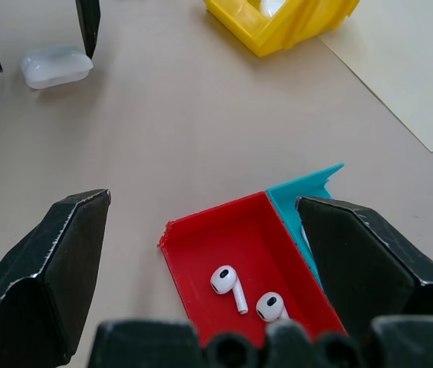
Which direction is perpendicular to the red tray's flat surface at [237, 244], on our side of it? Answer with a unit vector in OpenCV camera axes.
[0.24, -0.42, -0.88]
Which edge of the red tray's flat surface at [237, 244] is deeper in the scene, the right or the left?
right
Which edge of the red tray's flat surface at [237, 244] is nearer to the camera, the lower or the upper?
lower
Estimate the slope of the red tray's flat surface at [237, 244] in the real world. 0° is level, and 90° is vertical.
4°
